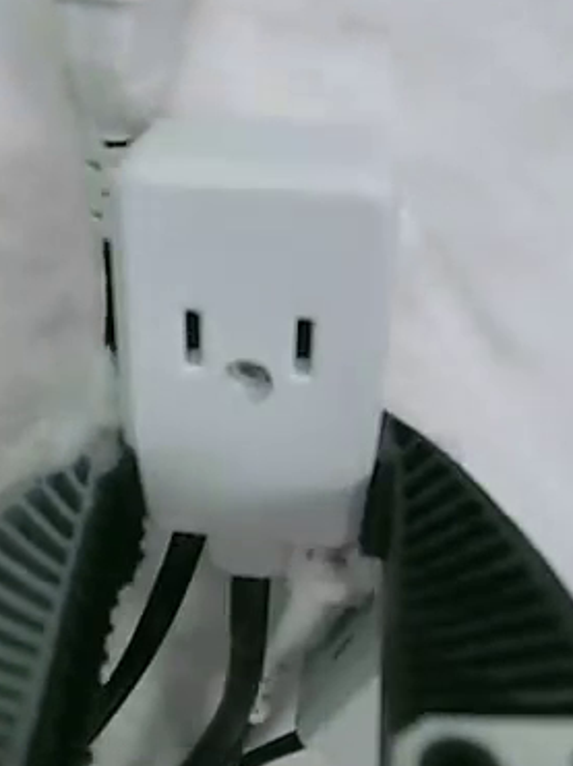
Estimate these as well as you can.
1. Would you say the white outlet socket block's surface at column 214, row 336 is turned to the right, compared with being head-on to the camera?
no
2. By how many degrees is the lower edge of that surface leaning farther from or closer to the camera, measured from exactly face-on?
farther from the camera by 30°
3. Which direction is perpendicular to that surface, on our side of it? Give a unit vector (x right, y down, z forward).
x=-0.10, y=0.54, z=-0.84
